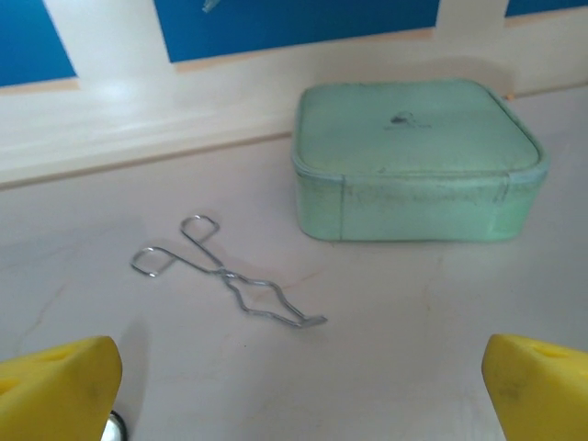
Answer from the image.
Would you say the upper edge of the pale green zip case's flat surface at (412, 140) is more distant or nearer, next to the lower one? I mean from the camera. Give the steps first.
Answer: Normal (right, down, forward): x=-0.06, y=-0.74, z=-0.67
Result: more distant
